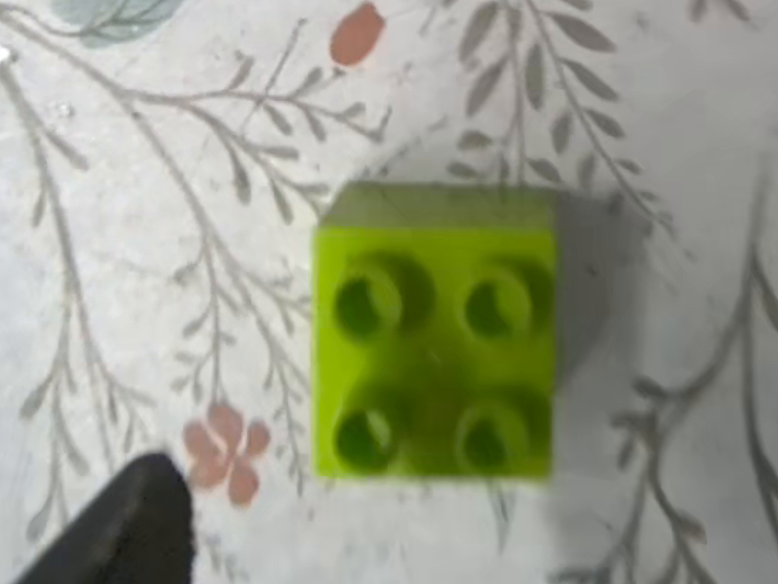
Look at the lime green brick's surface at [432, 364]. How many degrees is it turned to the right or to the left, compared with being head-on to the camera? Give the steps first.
Normal (right, down, forward): [-0.11, 0.34, -0.93]
Result: to the left by 4 degrees
